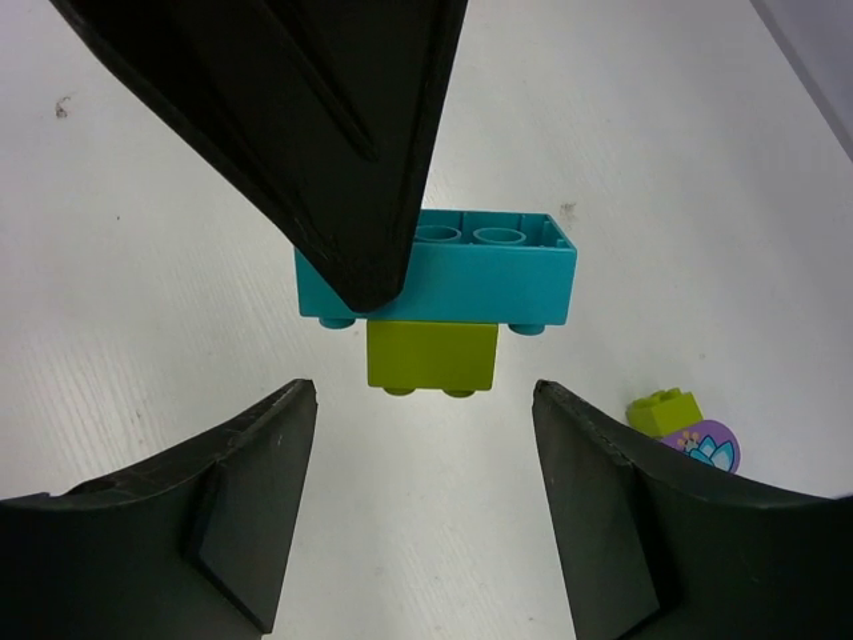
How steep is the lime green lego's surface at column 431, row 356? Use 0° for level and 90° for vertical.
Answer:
36 deg.
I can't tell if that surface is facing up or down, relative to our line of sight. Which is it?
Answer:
Down.
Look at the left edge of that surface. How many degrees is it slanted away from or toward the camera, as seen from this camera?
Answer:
3 deg toward.
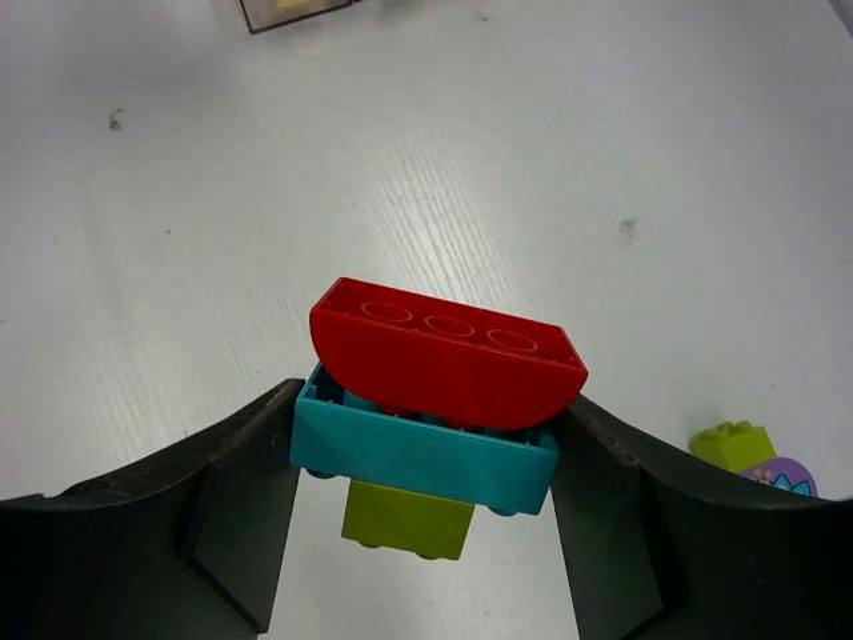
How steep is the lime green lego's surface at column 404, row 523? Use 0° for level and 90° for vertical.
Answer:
38 deg.
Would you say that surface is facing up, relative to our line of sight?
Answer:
No.
